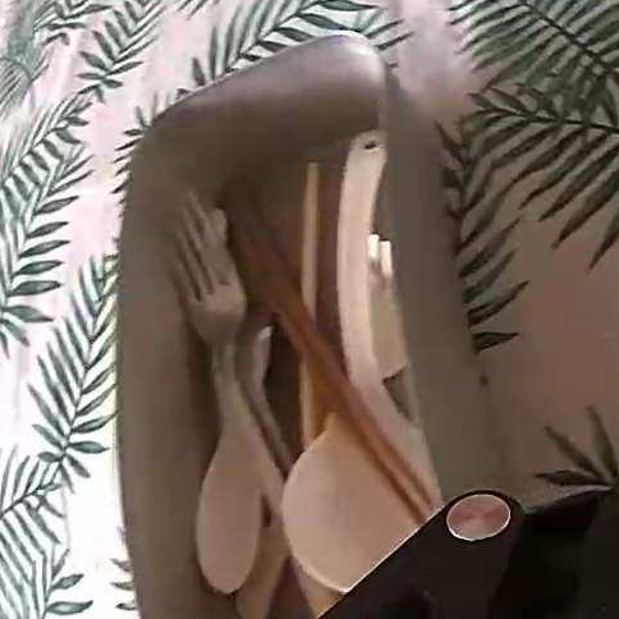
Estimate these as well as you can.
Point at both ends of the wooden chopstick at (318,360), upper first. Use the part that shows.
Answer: (226,191) and (430,516)
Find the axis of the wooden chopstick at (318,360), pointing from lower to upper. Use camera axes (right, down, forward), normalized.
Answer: x=-0.37, y=-0.57, z=0.73
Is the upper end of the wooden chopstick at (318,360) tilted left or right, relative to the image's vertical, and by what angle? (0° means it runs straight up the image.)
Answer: Left by 32 degrees
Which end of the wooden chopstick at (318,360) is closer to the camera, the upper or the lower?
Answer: The lower end
